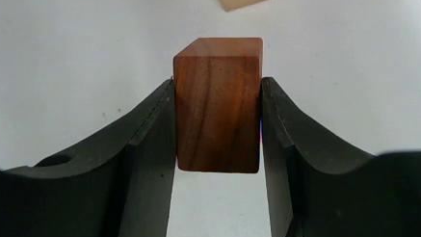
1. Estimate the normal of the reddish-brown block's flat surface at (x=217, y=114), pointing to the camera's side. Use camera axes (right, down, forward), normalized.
[-0.13, 0.34, -0.93]
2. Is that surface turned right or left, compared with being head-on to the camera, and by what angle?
7 degrees left
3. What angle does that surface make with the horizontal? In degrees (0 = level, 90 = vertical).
42 degrees
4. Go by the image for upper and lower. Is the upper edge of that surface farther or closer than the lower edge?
closer
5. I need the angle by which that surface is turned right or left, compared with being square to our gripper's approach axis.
5 degrees left
